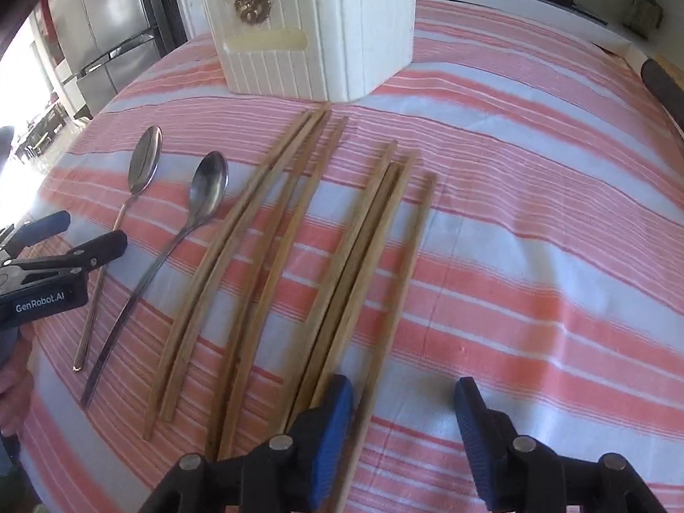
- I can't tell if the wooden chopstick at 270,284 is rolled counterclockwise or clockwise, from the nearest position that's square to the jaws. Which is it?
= Clockwise.
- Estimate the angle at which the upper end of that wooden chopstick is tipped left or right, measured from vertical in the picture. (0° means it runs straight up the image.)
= 20° right.
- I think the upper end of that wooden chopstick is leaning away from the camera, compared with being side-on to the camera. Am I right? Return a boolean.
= True
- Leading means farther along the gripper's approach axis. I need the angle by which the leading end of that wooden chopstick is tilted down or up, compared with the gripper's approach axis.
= 51° up.
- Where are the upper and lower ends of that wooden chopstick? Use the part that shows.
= 347,117 and 223,460
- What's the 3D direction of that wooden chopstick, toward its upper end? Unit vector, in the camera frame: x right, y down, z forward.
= [0.25, -0.84, 0.48]
